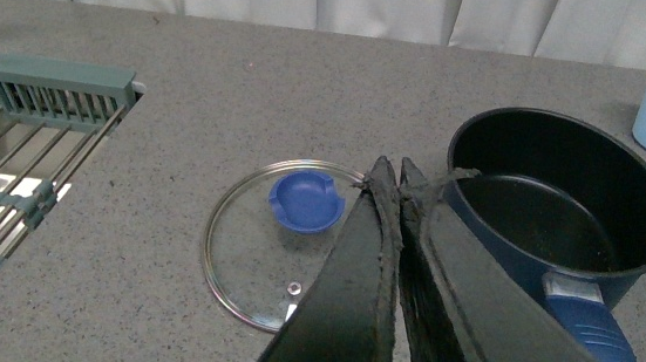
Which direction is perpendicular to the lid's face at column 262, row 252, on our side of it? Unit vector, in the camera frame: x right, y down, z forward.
[0.03, -0.69, -0.72]
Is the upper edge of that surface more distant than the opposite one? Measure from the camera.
Yes
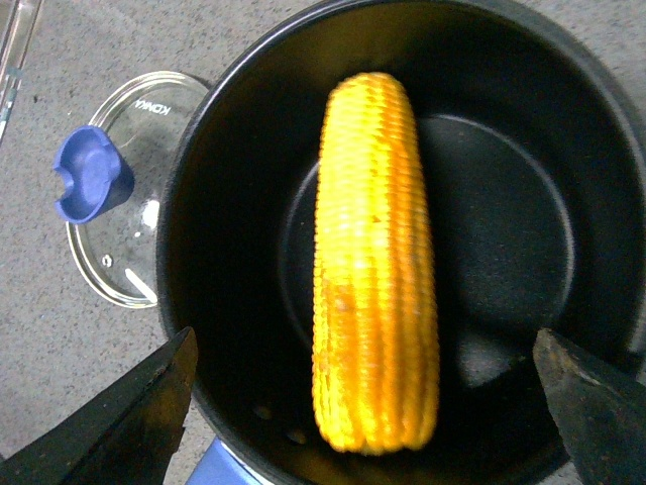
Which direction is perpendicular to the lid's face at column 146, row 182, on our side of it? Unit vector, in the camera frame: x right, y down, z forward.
[-0.44, -0.11, -0.89]
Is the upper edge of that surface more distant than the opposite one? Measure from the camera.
Yes
